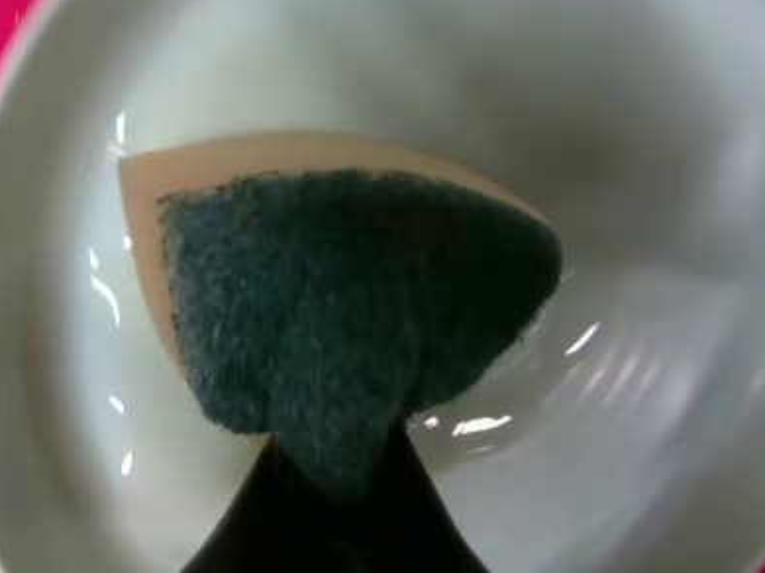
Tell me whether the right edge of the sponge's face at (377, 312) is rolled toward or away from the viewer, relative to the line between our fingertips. away from the viewer
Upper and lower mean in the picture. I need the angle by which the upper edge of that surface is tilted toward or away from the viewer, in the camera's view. toward the viewer by 3 degrees
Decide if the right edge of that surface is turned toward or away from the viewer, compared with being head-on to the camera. away from the viewer
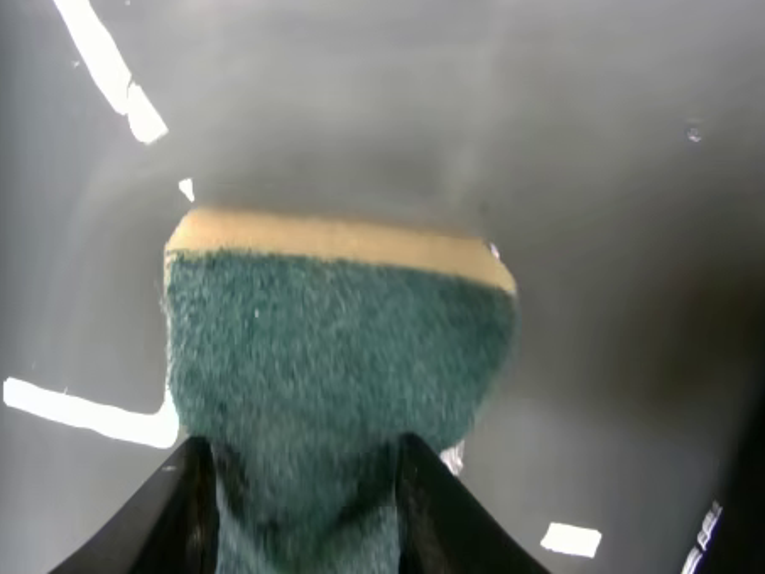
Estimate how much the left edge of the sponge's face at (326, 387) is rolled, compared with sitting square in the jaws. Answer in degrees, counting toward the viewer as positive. -2
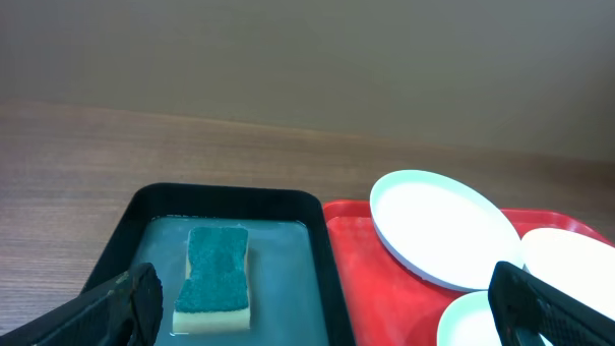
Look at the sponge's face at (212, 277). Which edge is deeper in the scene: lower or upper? the upper edge
